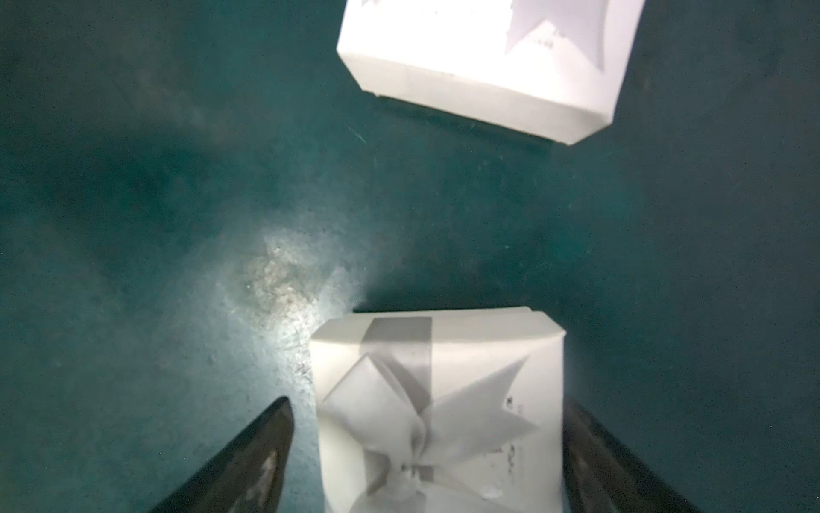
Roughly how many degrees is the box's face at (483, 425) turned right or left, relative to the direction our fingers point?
2° right.
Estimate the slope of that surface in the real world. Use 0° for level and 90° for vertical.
6°.
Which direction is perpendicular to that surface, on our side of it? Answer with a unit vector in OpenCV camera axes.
[0.00, 0.05, -1.00]
